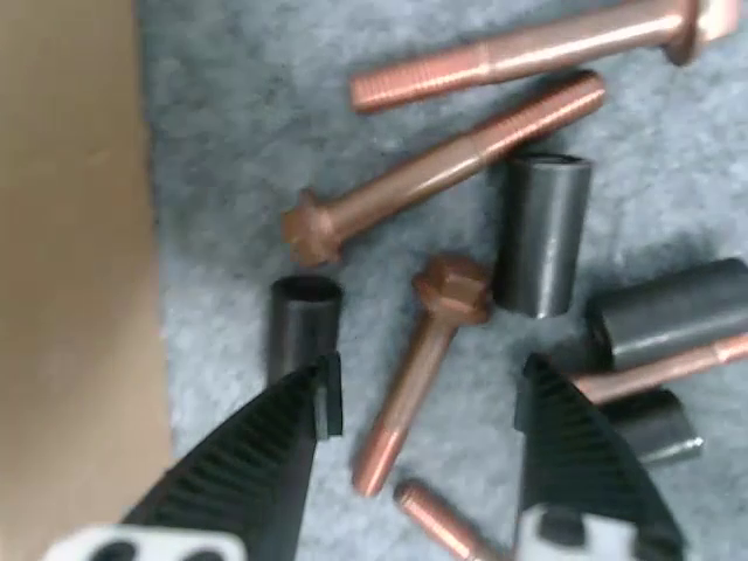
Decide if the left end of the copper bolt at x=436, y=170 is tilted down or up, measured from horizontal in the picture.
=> down
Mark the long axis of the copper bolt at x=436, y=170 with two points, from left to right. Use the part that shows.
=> x=290, y=246 and x=603, y=83
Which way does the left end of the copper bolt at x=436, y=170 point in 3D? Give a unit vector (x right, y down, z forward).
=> (-0.89, 0.44, 0.12)
